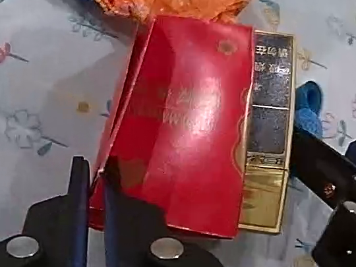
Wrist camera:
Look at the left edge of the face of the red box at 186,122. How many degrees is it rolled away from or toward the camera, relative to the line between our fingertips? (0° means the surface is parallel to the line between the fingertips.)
9 degrees away from the camera.
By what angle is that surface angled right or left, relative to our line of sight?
3 degrees right.
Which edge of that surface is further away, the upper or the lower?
The upper edge.
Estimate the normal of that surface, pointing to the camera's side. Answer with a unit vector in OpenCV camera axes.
(0.04, -0.37, -0.93)
